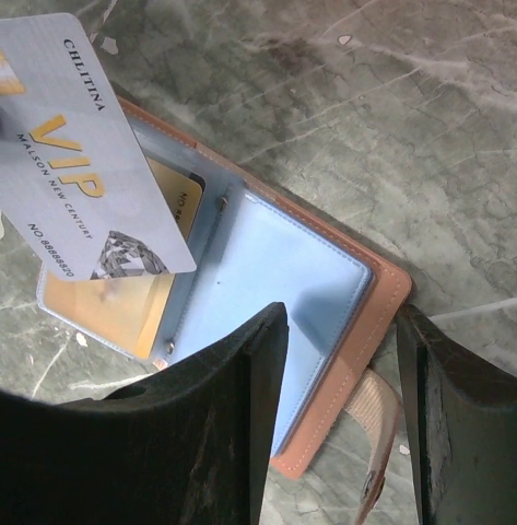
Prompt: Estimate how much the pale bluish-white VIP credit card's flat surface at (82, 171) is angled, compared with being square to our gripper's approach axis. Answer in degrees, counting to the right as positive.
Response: 1

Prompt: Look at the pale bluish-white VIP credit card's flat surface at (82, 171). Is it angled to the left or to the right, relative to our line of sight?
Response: left

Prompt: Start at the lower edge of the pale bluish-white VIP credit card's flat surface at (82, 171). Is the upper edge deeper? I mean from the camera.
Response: nope

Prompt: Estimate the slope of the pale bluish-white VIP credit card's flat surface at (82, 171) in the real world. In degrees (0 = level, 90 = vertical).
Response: 35 degrees

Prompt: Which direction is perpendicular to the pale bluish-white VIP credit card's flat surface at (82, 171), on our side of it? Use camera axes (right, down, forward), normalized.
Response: [-0.16, 0.64, -0.75]

